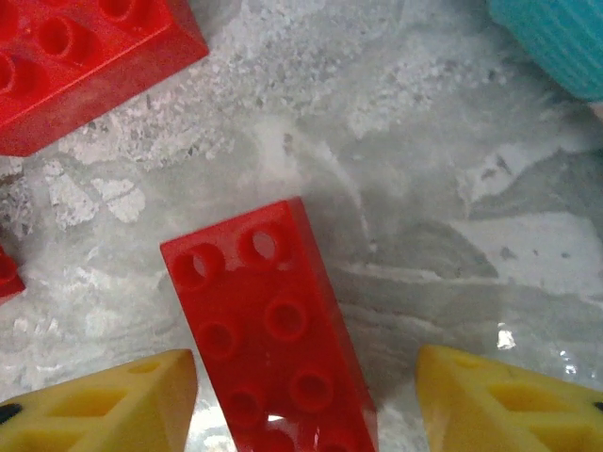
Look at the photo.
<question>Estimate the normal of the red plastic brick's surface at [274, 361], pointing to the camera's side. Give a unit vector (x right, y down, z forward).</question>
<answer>(-0.14, 0.13, -0.98)</answer>
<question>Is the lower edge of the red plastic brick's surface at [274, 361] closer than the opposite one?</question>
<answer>no</answer>
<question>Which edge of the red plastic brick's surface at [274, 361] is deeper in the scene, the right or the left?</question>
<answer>the left edge</answer>
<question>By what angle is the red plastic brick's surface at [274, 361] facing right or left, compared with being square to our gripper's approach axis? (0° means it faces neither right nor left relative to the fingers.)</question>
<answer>8 deg left</answer>
